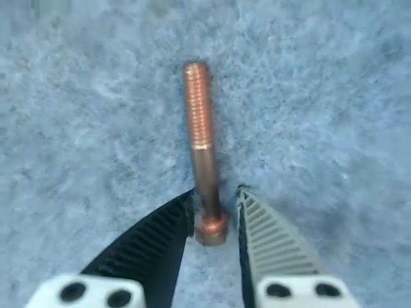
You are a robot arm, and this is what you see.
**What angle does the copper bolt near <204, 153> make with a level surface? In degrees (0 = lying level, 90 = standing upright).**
6 degrees

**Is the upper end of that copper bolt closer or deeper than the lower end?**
Closer

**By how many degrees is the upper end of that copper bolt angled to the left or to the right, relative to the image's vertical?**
Left by 7 degrees

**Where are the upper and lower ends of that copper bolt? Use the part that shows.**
<192, 62> and <215, 245>

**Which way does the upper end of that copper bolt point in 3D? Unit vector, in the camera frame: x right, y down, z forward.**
[-0.11, -0.92, -0.36]

